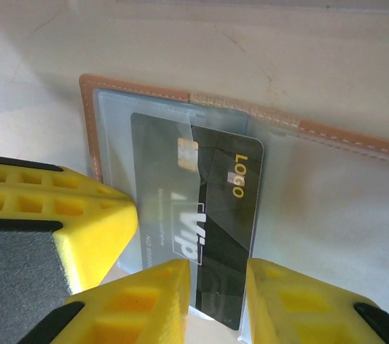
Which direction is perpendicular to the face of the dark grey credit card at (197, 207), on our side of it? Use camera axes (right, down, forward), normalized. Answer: (-0.53, 0.38, -0.76)
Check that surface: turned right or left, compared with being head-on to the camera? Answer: left
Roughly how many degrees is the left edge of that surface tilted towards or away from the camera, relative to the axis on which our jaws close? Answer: away from the camera by 28°
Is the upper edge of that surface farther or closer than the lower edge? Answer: closer
